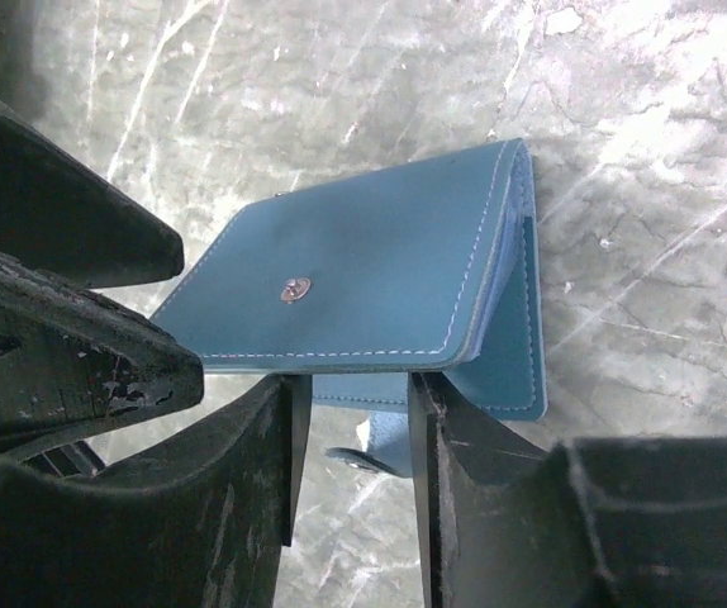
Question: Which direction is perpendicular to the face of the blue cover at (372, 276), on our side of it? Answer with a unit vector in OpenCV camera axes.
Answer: [-0.44, -0.69, -0.58]

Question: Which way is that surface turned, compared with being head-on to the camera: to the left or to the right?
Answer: To the left.

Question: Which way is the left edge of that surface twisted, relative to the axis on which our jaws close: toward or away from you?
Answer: Away from me.

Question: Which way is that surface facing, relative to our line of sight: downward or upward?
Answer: Upward.

